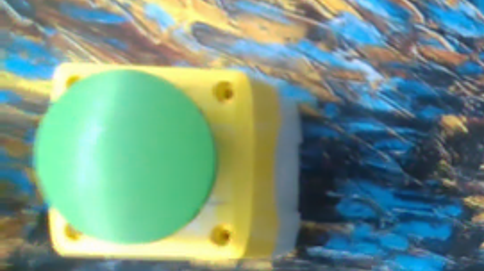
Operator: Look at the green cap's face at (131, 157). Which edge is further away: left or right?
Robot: The left edge
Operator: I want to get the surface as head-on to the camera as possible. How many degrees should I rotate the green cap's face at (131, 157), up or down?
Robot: Turn it down by 4°
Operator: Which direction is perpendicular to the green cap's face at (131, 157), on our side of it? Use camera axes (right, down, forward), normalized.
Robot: [-0.30, -0.10, -0.95]
